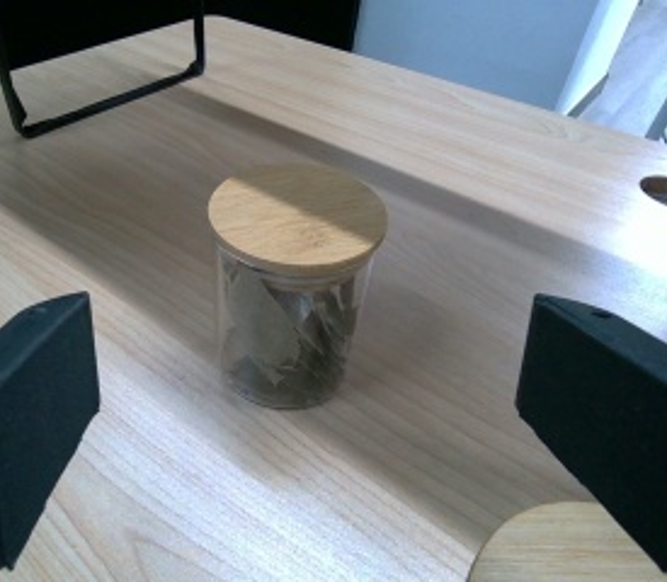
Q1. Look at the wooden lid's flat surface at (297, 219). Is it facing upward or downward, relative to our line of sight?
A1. Upward.

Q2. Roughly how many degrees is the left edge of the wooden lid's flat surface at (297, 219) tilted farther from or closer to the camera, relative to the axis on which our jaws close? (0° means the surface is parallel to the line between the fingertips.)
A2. Closer to the camera by 1 degree.

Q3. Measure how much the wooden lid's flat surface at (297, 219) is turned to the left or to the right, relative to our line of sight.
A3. To the right by 6 degrees.

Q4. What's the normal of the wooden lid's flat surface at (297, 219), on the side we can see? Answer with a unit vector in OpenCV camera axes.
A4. (0.11, -0.73, -0.68)

